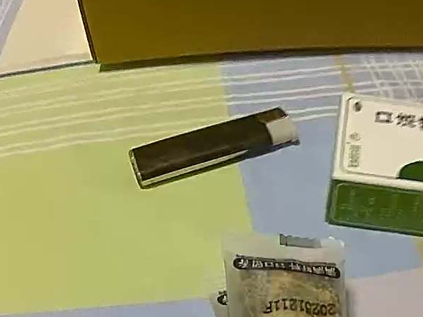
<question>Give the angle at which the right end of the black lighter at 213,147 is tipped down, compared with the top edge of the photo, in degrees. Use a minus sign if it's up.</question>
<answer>-17</answer>
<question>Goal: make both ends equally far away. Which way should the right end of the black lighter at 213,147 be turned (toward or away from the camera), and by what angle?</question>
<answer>turn it toward the camera by 12°</answer>
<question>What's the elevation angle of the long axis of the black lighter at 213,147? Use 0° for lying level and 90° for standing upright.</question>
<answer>1°</answer>
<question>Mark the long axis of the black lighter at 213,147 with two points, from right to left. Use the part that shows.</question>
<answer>294,123 and 133,173</answer>
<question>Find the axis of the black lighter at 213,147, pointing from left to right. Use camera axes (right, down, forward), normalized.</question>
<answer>(0.94, -0.29, 0.19)</answer>
